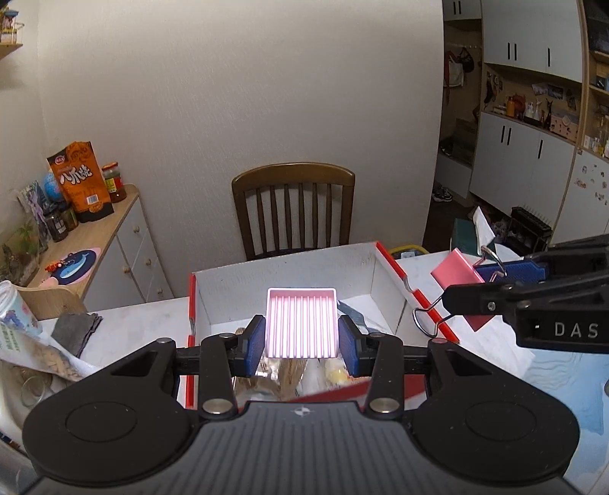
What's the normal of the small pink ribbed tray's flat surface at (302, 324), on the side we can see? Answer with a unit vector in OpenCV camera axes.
[0.03, -0.59, -0.81]
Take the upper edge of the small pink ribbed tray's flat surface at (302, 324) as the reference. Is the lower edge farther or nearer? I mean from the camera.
nearer
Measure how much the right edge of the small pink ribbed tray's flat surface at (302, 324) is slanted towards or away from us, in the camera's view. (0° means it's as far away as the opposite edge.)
away by 1°
